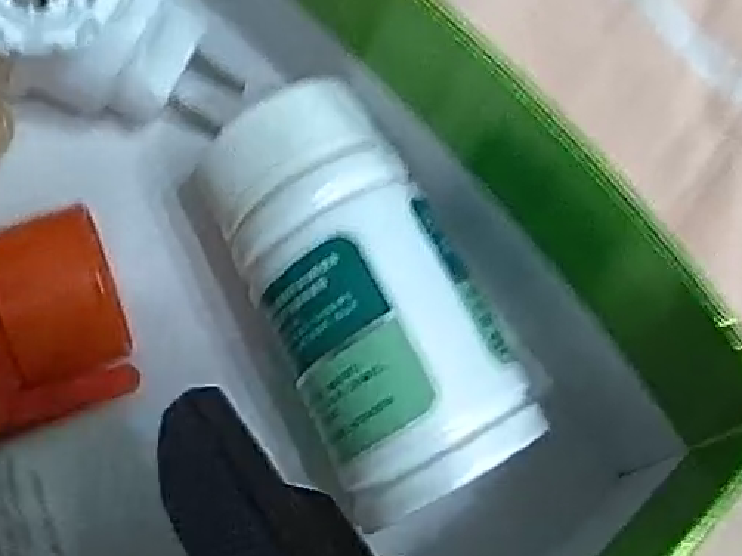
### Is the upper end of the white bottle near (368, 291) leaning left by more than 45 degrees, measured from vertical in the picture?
nope

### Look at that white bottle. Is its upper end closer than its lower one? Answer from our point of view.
nope

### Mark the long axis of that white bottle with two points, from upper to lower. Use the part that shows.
(264, 99) and (458, 489)

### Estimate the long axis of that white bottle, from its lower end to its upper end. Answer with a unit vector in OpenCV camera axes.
(-0.46, -0.85, 0.27)

